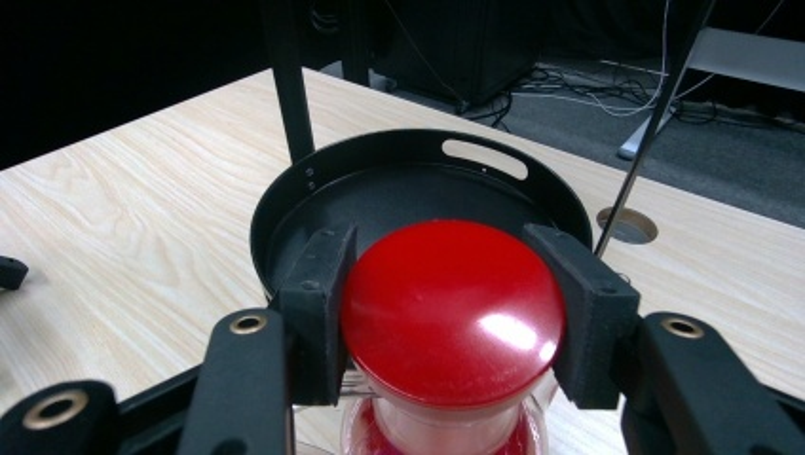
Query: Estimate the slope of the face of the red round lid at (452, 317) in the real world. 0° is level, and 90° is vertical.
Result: 2°.
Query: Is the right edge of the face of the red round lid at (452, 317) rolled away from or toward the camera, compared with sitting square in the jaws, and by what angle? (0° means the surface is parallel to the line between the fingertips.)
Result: Toward the camera by 1°.
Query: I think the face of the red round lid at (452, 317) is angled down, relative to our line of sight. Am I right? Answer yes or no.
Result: No.
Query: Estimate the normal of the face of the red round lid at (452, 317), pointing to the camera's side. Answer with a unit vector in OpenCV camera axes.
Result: [-0.02, -0.72, -0.70]
